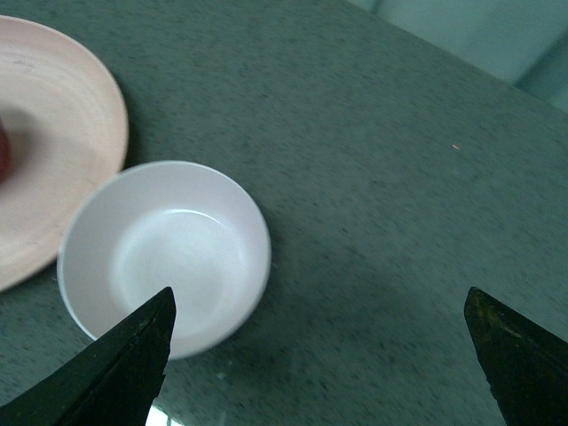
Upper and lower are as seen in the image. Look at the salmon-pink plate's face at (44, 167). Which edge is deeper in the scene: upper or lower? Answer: upper
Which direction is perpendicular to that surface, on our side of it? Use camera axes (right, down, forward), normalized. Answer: [0.11, -0.38, -0.92]
